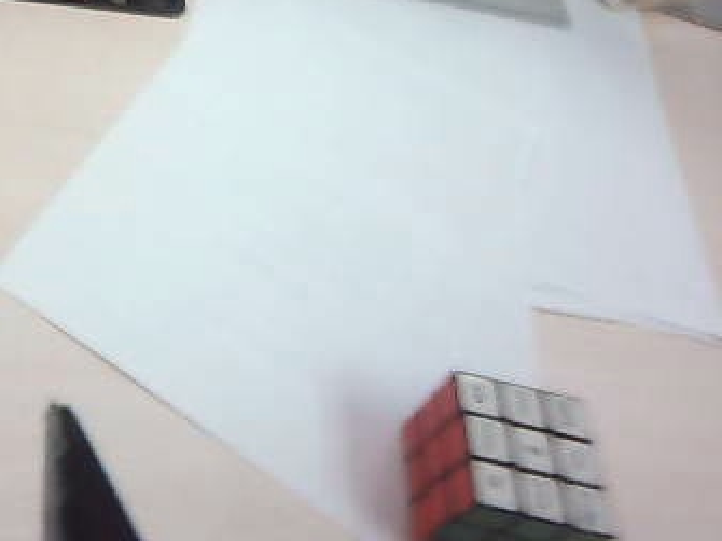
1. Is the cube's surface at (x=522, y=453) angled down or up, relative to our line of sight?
Up
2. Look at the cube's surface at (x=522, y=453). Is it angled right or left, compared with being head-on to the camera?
Right
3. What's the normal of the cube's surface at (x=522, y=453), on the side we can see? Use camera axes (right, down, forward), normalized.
[0.39, -0.54, -0.75]
